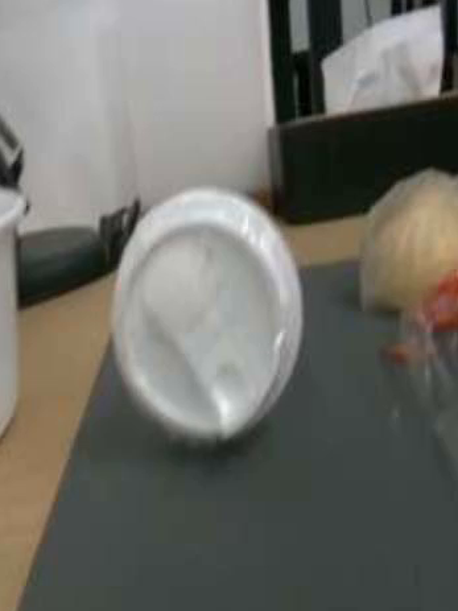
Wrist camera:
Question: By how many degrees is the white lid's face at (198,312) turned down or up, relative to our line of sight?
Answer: 10 degrees down.

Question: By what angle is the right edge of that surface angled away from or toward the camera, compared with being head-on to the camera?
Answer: 7 degrees toward the camera.

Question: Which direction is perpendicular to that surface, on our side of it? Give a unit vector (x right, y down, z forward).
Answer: (-0.08, 0.16, -0.98)

